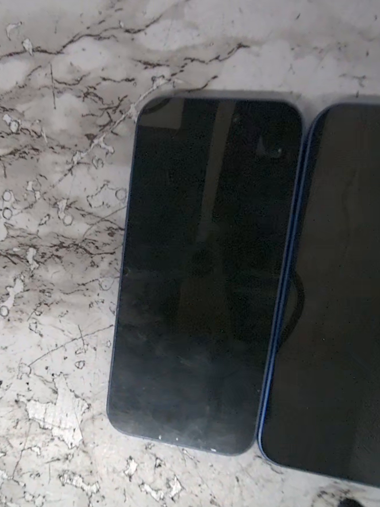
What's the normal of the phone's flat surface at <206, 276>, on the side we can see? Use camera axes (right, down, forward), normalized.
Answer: x=-0.01, y=-0.04, z=-1.00
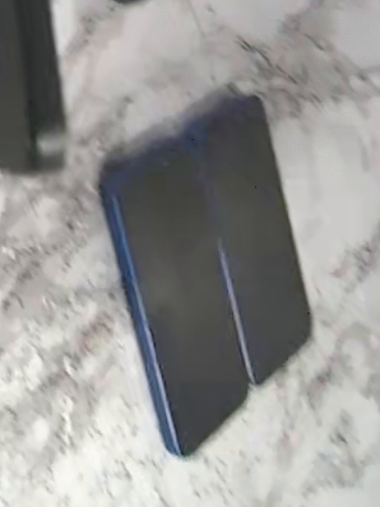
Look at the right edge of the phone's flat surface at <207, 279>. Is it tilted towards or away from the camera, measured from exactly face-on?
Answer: away
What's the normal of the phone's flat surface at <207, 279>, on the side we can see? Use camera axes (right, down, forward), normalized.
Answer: x=0.81, y=0.06, z=-0.59
